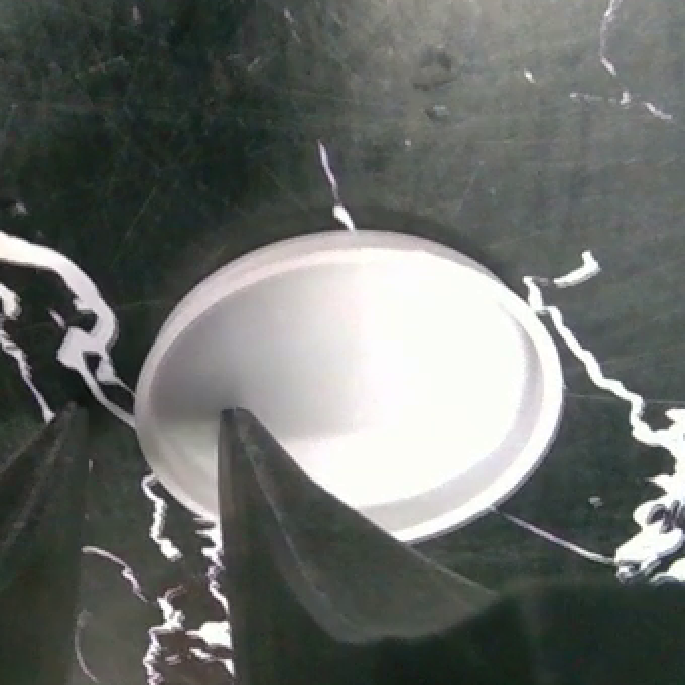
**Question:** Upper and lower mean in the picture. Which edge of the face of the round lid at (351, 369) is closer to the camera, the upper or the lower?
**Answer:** upper

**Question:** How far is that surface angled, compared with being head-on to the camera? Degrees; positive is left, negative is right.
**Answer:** -9

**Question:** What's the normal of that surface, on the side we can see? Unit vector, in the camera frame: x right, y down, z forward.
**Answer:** (0.11, 0.66, -0.75)

